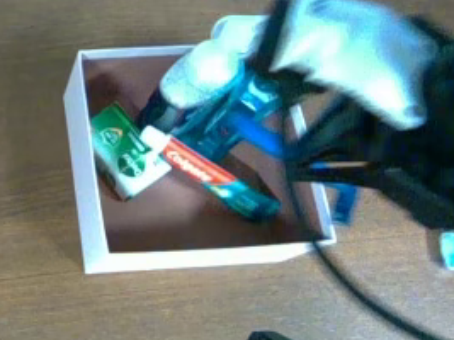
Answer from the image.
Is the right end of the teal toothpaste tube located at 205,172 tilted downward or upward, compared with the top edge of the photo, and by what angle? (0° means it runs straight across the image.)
35 degrees downward.
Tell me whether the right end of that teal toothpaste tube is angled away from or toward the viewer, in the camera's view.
Away from the viewer.
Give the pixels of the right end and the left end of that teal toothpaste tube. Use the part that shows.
271,219 and 144,129
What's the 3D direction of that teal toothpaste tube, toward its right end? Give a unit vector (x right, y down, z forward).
[0.75, 0.58, 0.32]
